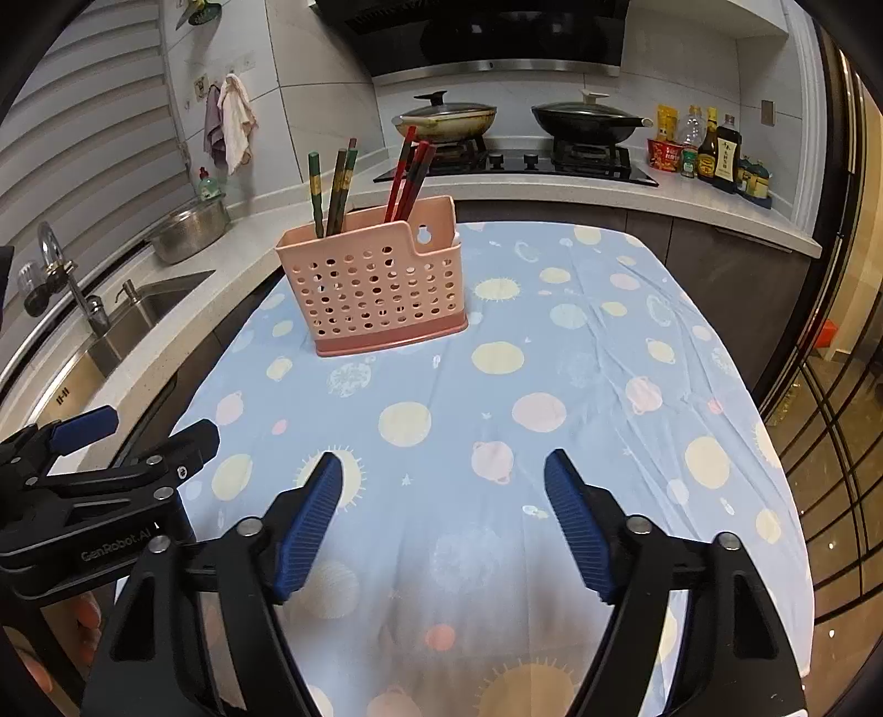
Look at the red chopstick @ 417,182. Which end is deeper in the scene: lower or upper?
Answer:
the lower end
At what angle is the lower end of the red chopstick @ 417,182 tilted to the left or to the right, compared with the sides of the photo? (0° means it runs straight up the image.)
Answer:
to the left by 23 degrees
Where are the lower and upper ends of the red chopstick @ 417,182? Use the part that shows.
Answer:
401,220 and 433,145
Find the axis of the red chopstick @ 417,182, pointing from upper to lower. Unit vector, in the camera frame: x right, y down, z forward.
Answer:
(-0.39, 0.66, 0.65)
